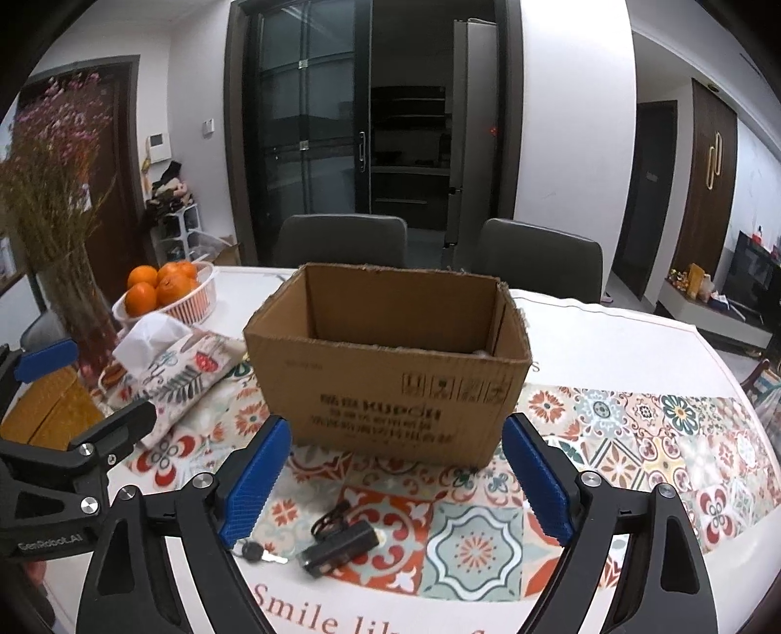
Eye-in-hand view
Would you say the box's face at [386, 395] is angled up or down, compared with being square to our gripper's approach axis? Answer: down
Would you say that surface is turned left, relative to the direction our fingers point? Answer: yes
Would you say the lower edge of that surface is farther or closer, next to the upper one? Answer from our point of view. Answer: farther
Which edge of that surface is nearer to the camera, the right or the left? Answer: the right edge
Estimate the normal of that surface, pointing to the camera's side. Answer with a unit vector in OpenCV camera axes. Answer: [-0.18, 0.53, -0.83]
